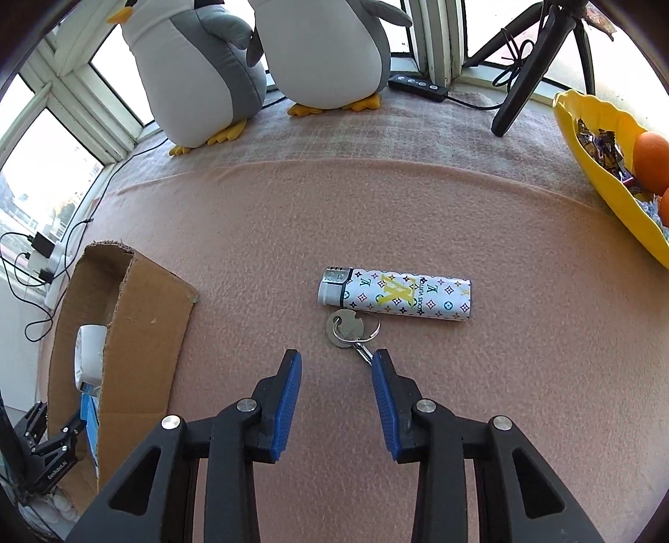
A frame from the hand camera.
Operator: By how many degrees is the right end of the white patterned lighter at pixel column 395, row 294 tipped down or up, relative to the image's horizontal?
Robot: 8 deg down
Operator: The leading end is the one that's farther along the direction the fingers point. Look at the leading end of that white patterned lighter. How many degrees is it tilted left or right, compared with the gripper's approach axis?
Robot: 70 deg left
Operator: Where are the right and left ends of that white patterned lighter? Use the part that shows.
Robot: column 471, row 304 and column 319, row 284
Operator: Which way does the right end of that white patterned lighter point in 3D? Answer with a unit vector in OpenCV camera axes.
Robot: x=0.94, y=0.10, z=-0.33
